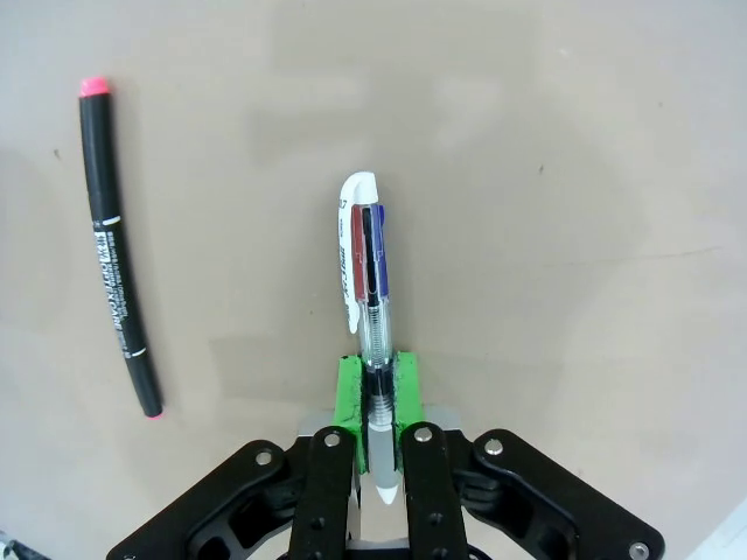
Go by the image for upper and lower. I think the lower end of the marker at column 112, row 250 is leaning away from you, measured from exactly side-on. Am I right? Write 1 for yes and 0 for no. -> 1
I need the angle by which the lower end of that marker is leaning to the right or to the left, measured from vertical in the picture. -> Right by 10 deg.
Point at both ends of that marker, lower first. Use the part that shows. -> column 156, row 417 and column 94, row 78
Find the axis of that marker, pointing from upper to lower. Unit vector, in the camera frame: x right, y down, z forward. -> x=-0.03, y=0.91, z=0.40
